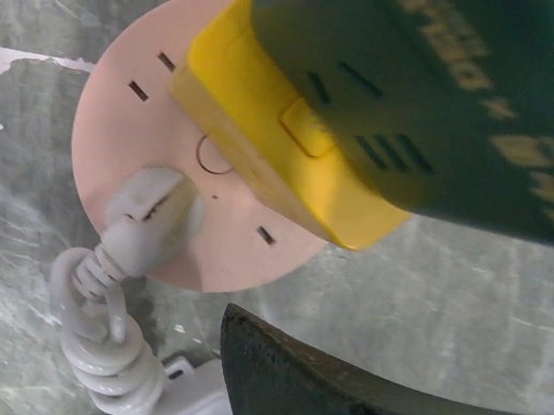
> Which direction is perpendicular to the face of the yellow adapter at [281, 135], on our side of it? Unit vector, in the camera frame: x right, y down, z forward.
(0.20, 0.18, -0.96)
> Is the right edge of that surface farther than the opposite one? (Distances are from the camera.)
yes
